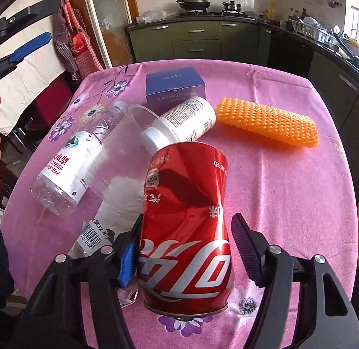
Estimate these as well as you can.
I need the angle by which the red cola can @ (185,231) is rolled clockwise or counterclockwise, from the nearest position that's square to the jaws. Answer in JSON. {"direction": "none", "degrees": 0}
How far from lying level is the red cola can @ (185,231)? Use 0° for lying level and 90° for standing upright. 2°
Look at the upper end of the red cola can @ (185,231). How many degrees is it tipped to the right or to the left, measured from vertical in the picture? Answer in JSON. {"direction": "none", "degrees": 0}
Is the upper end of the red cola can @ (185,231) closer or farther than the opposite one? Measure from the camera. farther
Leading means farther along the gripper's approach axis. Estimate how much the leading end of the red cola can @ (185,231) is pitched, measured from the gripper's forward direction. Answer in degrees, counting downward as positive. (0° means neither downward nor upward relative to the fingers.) -47
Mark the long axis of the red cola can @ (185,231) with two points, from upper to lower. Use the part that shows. (185,142) and (185,319)
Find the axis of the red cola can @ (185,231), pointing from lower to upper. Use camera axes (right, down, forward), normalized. [0.02, -0.87, 0.49]
